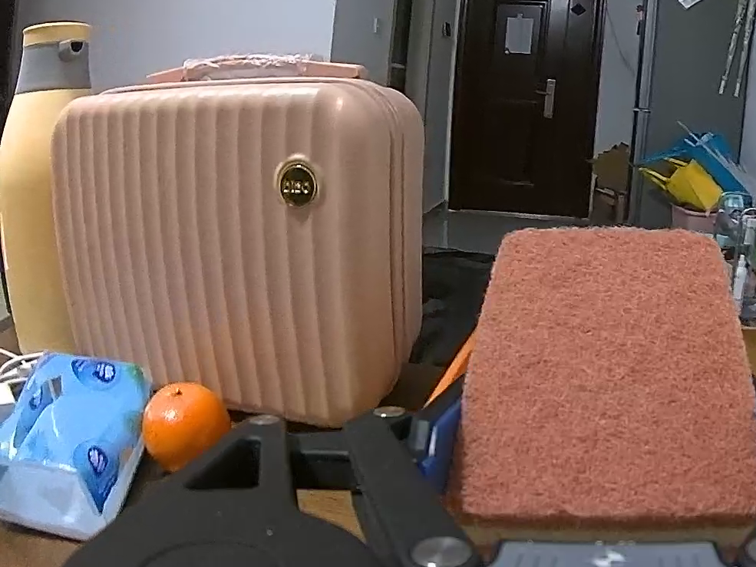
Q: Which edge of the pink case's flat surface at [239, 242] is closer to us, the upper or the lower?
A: the upper edge
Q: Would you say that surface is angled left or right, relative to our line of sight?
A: left
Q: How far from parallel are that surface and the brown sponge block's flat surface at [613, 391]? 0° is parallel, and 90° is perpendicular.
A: 65 deg
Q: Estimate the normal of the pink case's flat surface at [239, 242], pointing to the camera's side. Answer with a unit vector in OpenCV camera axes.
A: [-0.31, 0.31, -0.90]
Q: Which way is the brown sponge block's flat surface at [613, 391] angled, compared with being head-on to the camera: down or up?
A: up
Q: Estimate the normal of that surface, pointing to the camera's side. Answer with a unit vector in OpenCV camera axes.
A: [-0.26, -0.73, -0.64]
